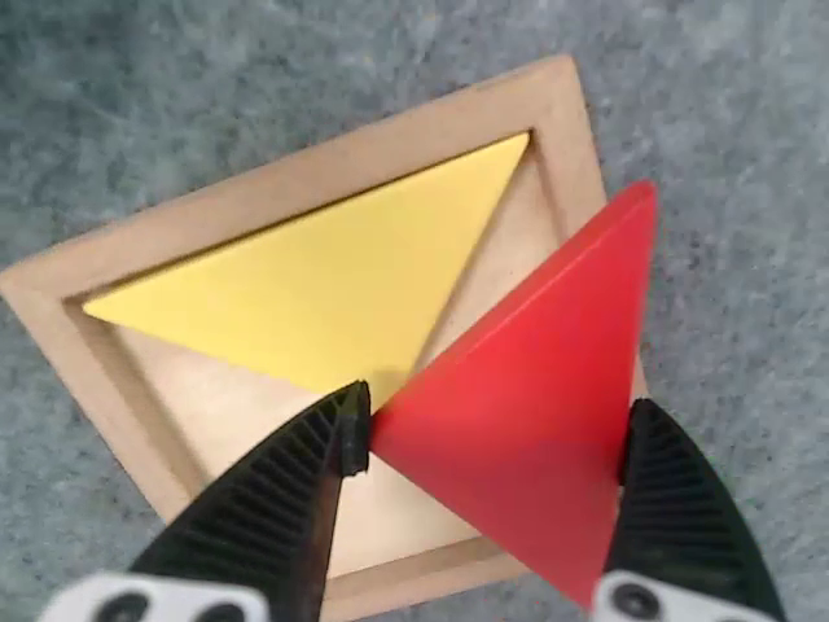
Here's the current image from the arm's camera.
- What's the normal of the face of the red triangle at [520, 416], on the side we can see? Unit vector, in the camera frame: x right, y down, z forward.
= x=-0.11, y=0.46, z=-0.88
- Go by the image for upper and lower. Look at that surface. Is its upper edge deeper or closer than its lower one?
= Closer.
